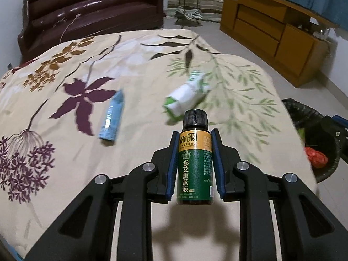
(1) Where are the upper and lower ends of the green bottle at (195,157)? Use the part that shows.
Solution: (196,108) and (194,204)
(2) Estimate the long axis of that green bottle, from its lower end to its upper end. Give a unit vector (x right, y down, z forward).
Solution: (0.09, -0.90, 0.42)
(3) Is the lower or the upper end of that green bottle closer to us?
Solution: Lower.
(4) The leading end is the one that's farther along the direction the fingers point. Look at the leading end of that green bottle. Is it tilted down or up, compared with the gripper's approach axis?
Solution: Up.
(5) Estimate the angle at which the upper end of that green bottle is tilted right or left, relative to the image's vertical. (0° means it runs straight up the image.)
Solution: Right by 2 degrees.
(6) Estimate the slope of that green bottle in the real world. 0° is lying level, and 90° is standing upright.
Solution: 9 degrees.
